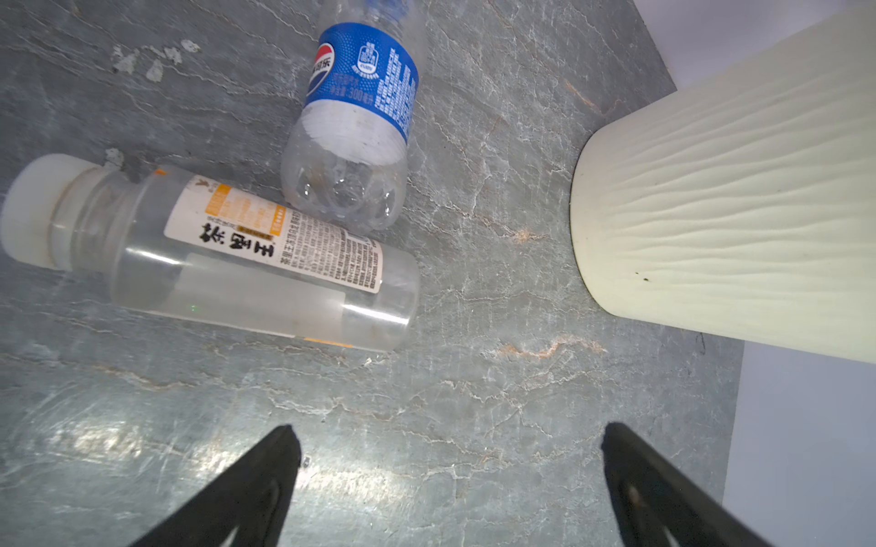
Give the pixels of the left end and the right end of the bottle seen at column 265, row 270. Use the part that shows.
column 8, row 191 and column 413, row 315
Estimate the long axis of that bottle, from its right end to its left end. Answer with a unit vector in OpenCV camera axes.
(-0.82, -0.31, -0.48)
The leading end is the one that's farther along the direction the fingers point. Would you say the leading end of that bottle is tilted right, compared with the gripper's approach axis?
Yes
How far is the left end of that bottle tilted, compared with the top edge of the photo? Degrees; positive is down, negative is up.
-17
